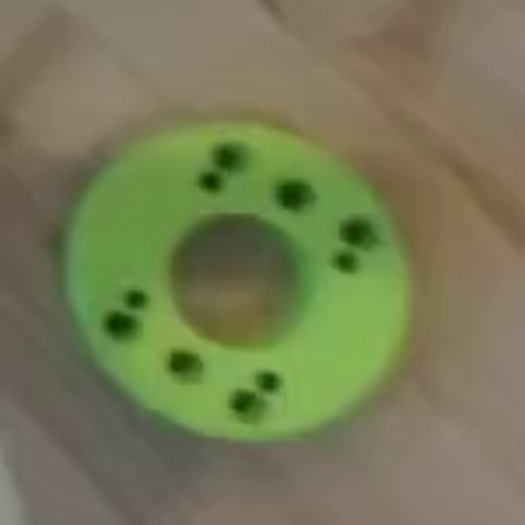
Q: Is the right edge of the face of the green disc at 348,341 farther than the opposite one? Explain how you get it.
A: Normal (right, down, forward): [0.27, -0.02, -0.96]
Result: Yes.
